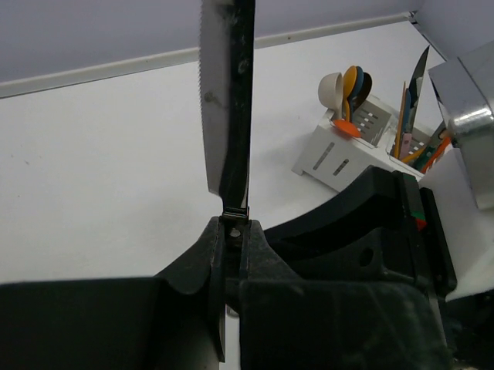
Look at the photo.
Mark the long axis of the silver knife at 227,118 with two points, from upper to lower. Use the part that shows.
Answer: 223,0 and 231,219
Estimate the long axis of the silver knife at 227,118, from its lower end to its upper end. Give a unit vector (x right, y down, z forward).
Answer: (0.01, -0.80, -0.61)
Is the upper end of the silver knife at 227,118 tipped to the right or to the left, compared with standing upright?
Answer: left
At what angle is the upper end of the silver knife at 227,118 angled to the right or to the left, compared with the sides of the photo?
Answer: left by 2°
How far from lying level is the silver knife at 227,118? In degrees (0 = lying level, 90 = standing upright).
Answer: 63°
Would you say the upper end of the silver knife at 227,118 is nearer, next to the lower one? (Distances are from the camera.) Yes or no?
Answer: yes
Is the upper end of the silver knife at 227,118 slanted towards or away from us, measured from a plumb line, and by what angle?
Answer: away by 25°
